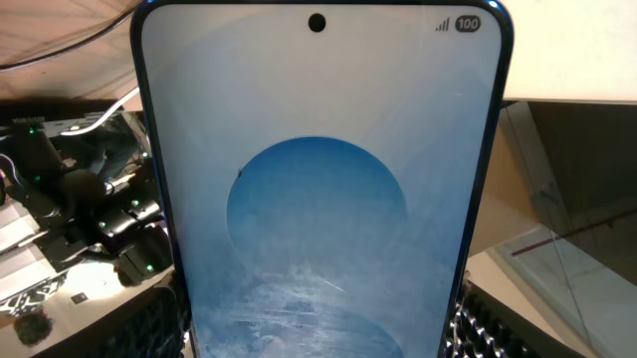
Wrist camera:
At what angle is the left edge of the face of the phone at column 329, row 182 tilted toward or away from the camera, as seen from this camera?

1 degree away

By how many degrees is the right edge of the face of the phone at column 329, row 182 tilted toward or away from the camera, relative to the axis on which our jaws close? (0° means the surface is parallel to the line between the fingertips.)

2 degrees toward

